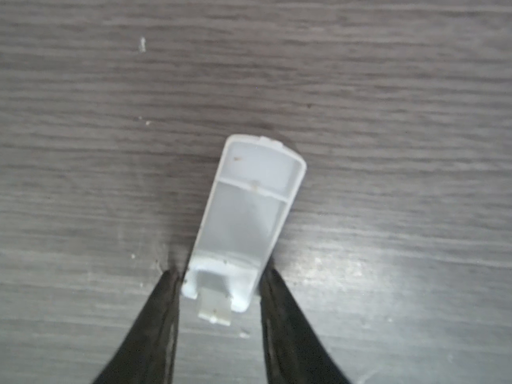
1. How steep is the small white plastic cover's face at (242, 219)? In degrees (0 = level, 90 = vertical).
2 degrees
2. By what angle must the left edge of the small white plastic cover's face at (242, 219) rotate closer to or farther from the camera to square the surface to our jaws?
Turn it closer to the camera by 1 degree
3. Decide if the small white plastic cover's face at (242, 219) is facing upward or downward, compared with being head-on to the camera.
Down
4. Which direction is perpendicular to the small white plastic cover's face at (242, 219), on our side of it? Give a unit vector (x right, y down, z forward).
[0.12, 0.44, -0.89]
